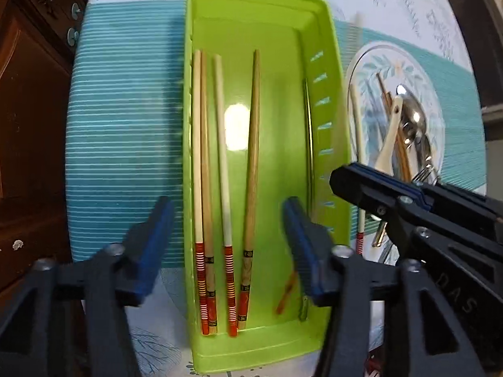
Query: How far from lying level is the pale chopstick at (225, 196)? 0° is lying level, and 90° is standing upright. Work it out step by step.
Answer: Ends: lower (233, 336); upper (217, 54)
Axis, upper to lower (right, down, forward): x=0.06, y=0.99, z=0.09
Up: x=0.29, y=0.07, z=-0.95
Result: 0 degrees.
